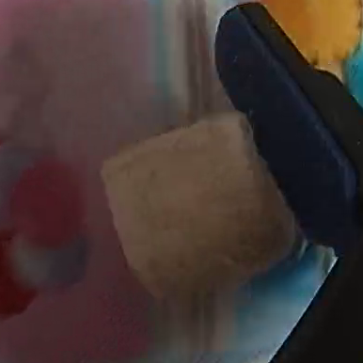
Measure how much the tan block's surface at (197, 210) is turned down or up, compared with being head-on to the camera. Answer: 2° down
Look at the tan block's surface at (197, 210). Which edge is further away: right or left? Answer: the right edge
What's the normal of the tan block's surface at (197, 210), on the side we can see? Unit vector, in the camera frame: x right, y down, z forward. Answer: (0.28, -0.01, -0.96)
